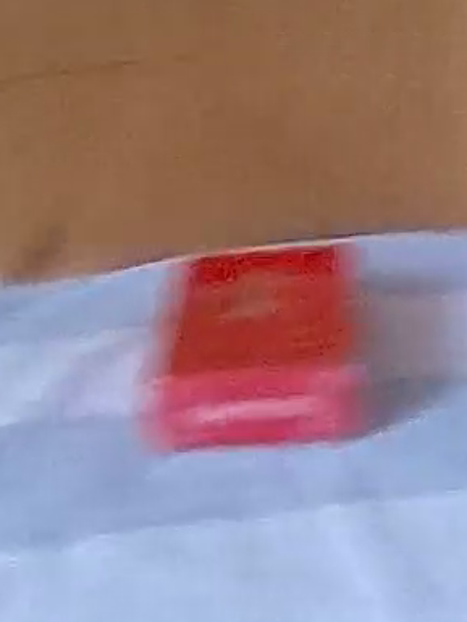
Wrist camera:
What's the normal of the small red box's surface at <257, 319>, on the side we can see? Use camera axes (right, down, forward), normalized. (-0.12, -0.89, -0.44)
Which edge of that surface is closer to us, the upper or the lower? The lower edge.
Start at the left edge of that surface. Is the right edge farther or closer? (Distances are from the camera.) Closer.
